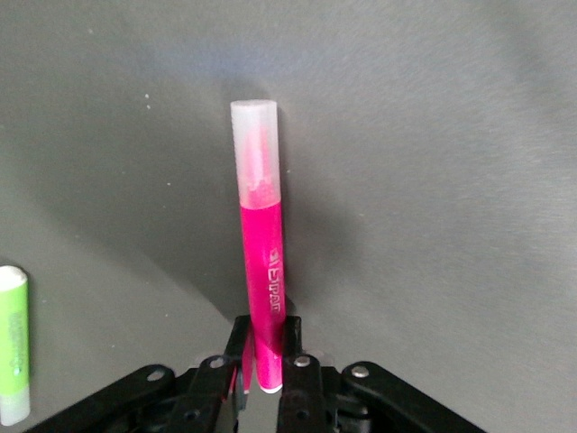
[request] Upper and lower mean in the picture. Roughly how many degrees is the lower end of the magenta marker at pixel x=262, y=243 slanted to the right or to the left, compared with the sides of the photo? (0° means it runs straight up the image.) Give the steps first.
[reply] Ends: lower x=271, y=392; upper x=254, y=100
Result: 3° to the right
